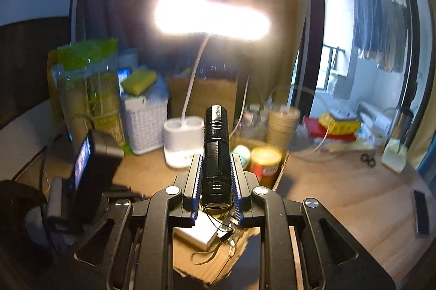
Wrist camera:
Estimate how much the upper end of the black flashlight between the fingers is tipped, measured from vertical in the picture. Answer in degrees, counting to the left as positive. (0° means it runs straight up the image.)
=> 0
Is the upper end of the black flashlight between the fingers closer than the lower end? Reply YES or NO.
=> NO
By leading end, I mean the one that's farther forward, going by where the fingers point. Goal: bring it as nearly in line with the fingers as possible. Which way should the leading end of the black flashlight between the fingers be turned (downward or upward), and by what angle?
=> Turn it down by 34°
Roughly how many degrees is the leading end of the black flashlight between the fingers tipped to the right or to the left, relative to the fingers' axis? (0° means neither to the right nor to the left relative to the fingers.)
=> 0°
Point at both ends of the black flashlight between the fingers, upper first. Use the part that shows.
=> (216, 105) and (216, 209)
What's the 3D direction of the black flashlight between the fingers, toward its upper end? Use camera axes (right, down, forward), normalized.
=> (0.00, -0.86, 0.51)
